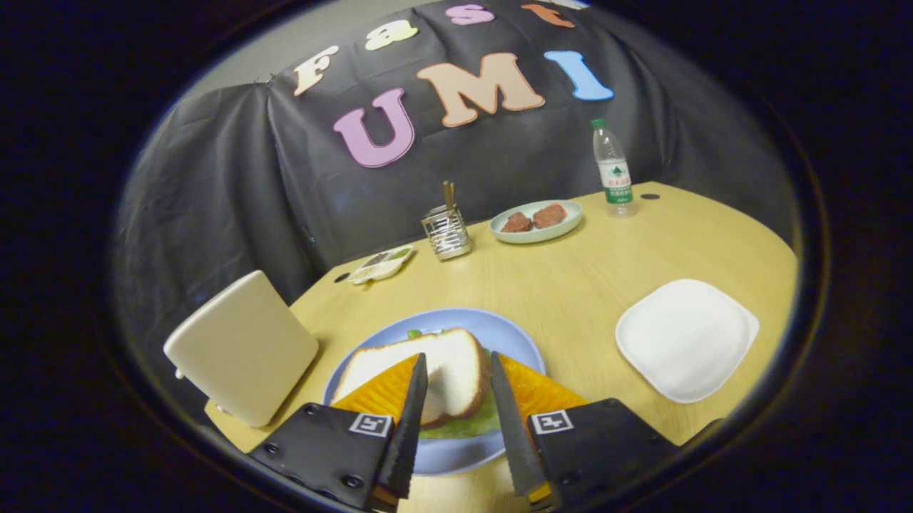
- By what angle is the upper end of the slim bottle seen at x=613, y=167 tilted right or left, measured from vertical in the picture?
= 15 deg left
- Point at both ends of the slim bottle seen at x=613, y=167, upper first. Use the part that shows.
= x=596, y=119 and x=622, y=217
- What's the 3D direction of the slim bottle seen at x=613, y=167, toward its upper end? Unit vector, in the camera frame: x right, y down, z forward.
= [-0.28, -0.92, -0.29]
